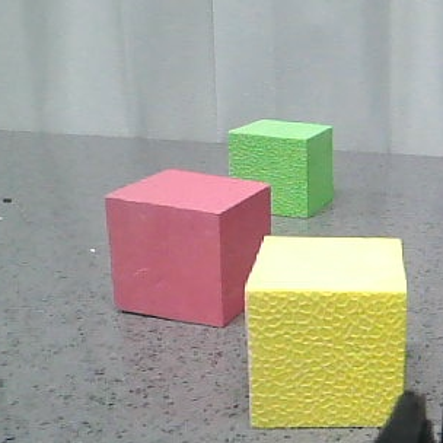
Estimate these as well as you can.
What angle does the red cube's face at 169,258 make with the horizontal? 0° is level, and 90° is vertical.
90 degrees.
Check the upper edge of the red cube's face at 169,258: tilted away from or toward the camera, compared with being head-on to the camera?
Toward.
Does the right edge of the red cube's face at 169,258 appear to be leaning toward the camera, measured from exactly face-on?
Yes.
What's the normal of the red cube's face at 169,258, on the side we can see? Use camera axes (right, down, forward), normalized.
x=-0.47, y=0.28, z=-0.84
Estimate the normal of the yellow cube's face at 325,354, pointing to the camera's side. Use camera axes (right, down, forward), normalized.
x=-0.17, y=0.29, z=-0.94
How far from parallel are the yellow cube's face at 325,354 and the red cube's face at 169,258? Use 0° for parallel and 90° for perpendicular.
18 degrees.
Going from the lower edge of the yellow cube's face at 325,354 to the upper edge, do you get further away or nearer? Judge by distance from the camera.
Nearer.
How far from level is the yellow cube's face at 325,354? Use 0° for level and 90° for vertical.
89 degrees.
